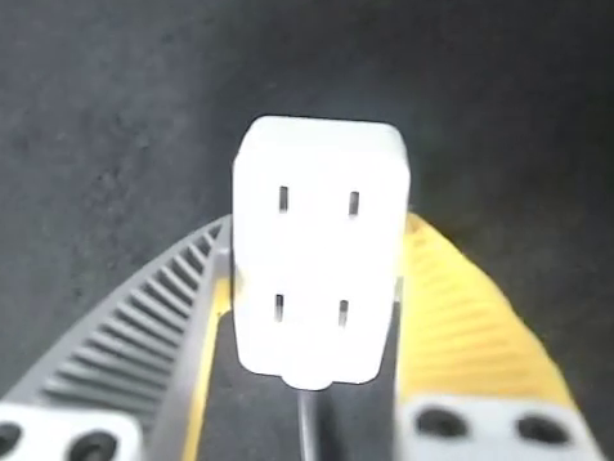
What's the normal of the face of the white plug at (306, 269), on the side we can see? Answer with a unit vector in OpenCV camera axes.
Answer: [-0.04, 0.49, -0.87]
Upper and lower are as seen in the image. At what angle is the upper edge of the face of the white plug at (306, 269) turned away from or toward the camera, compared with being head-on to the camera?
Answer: Toward the camera by 33°
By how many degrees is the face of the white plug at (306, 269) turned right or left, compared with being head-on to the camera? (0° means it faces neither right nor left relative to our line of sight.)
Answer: Left by 3°
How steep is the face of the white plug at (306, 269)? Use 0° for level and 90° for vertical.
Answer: 1°
